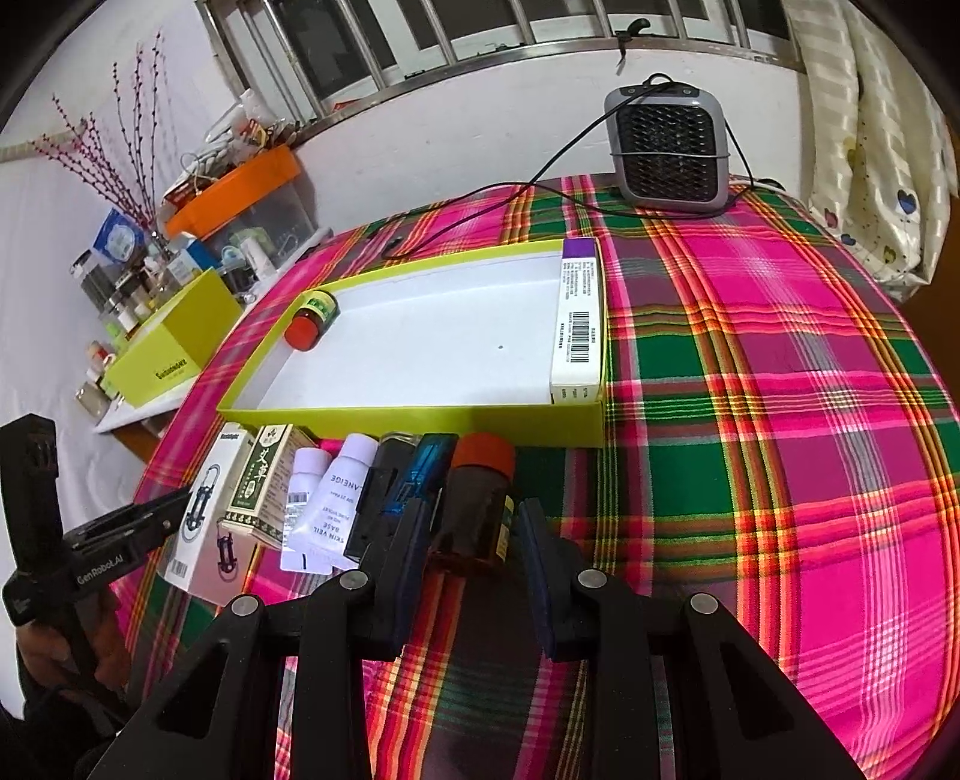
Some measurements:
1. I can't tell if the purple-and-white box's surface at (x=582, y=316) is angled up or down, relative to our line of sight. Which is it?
up
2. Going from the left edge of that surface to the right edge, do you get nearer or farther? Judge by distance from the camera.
nearer
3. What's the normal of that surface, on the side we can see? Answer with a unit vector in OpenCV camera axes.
x=-0.30, y=-0.65, z=-0.70
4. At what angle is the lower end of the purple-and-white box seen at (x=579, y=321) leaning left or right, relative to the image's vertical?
left by 2°
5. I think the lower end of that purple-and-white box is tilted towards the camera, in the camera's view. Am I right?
yes
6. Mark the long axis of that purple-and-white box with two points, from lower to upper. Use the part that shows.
(x=573, y=404) and (x=581, y=237)
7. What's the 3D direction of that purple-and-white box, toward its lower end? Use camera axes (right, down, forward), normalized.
x=-0.22, y=0.76, z=-0.61
